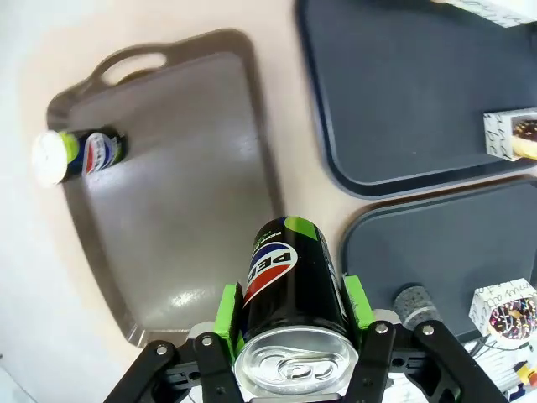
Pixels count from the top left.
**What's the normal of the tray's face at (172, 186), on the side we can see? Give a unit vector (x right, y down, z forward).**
[-0.08, 0.30, -0.95]

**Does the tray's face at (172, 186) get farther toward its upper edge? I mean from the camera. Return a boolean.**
false

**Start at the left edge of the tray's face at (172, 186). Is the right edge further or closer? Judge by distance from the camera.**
closer

